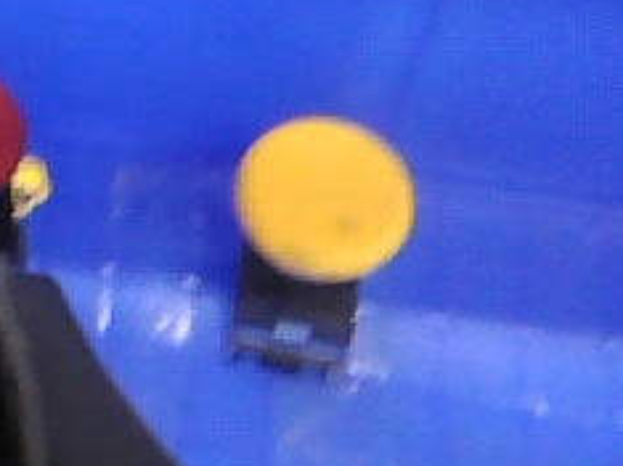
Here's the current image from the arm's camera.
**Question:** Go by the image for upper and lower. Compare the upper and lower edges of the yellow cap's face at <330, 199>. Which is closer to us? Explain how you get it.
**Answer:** Normal (right, down, forward): [0.13, -0.36, -0.93]
Result: The lower edge

